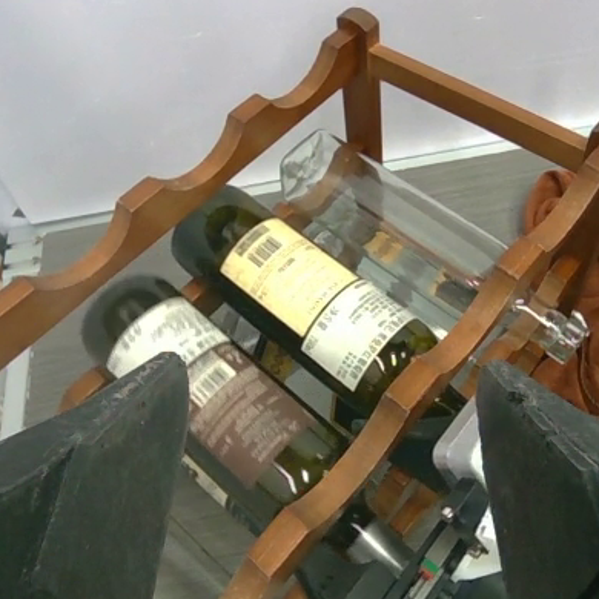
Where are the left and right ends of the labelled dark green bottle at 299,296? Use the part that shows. 191,208 and 406,383
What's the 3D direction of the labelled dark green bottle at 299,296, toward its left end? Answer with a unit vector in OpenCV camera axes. [-0.72, -0.58, 0.38]
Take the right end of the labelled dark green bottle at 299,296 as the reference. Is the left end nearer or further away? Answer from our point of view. Further away
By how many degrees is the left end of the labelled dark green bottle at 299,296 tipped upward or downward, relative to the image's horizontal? Upward by 39 degrees
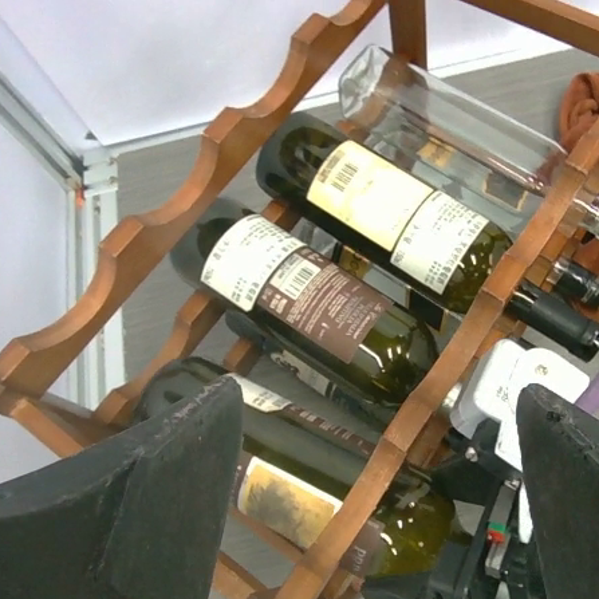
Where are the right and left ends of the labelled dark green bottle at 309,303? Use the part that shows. 419,382 and 194,220
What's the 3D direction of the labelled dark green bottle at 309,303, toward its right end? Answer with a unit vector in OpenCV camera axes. [0.78, 0.56, -0.28]
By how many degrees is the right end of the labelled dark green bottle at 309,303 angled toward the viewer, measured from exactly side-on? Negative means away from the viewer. 16
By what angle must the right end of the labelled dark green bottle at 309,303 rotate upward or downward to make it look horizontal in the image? Turn it upward by 36 degrees
